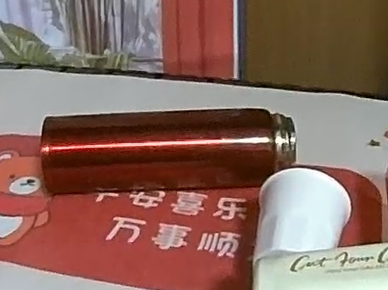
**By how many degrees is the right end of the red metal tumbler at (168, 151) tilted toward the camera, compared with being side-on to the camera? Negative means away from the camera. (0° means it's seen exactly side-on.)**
0

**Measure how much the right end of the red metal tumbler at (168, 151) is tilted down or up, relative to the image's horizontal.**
4° up

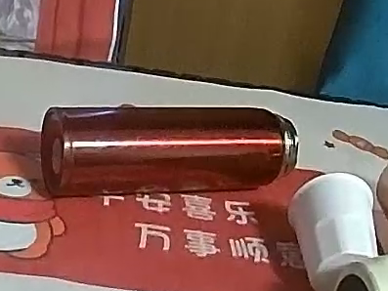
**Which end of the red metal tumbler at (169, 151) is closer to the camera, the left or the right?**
Left

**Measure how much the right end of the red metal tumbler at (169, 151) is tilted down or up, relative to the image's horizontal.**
0°

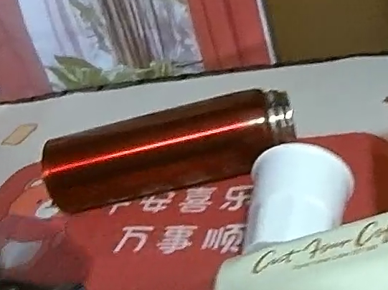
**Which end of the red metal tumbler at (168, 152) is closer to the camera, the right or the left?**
Right

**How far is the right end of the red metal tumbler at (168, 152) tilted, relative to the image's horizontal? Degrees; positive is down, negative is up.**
-15

